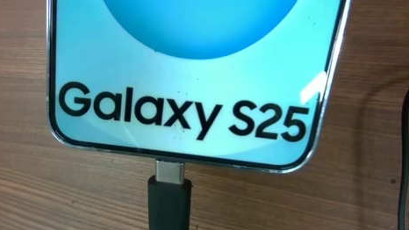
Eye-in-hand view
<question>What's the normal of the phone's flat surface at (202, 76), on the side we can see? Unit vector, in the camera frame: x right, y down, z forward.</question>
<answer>(0.02, 0.06, -1.00)</answer>
